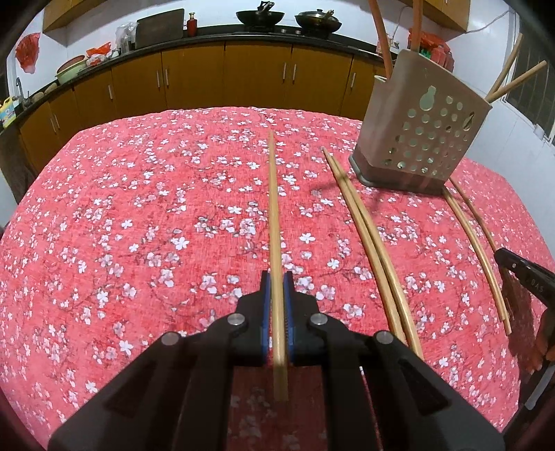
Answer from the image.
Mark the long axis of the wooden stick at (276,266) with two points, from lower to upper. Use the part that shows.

(281,401) and (271,130)

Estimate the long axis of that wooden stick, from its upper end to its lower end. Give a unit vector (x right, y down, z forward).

(0.04, 0.76, -0.65)

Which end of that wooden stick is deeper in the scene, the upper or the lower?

Upper

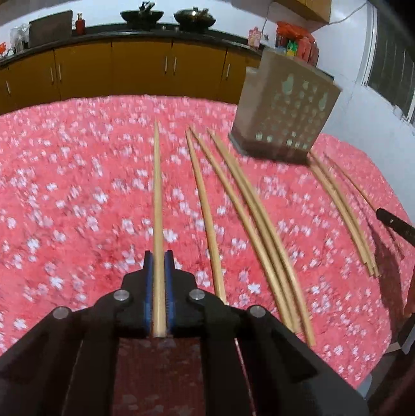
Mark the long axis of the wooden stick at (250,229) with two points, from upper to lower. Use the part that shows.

(194,133) and (290,331)

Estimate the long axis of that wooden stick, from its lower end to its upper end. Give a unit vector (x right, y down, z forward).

(-0.34, -0.77, 0.54)

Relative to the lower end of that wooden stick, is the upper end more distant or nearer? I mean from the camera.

More distant

